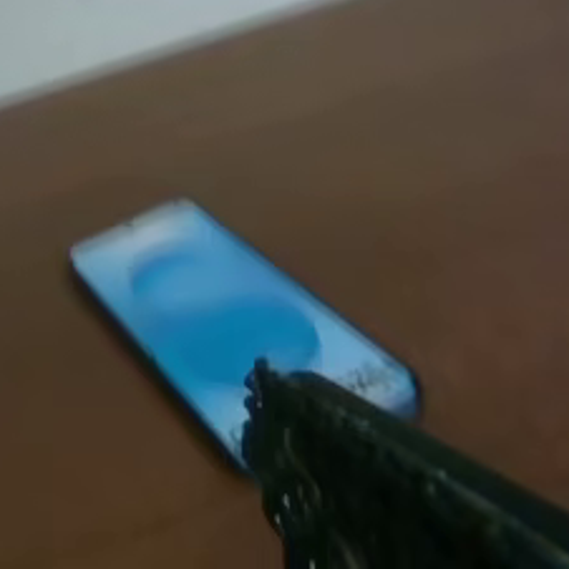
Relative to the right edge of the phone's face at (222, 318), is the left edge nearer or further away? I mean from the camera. Further away.
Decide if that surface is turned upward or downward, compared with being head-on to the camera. Up.
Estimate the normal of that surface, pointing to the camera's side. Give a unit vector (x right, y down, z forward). x=-0.09, y=-0.74, z=-0.66
